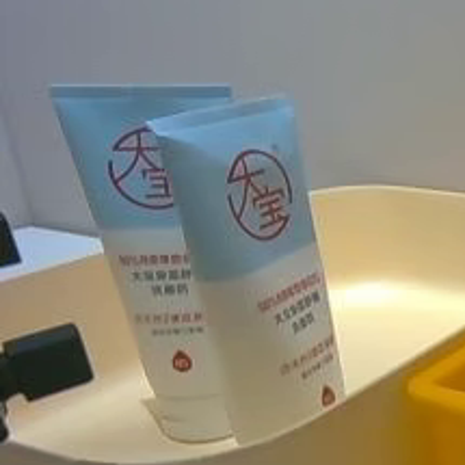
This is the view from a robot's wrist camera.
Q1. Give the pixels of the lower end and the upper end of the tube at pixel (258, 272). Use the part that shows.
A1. (303, 428) and (210, 105)

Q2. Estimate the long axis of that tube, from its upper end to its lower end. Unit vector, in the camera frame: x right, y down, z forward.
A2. [0.23, 0.96, 0.16]

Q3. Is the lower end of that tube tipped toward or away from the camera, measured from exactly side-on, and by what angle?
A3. 12 deg away

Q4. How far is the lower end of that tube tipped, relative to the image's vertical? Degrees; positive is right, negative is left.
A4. 16

